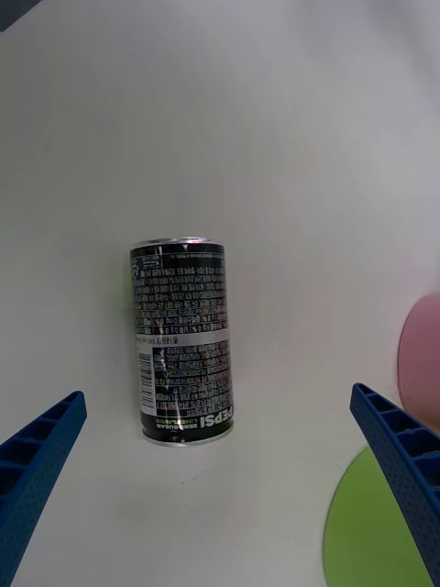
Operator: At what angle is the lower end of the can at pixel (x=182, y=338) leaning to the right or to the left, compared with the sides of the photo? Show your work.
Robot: Ends: lower (x=187, y=444); upper (x=178, y=238)
Result: 2° to the right
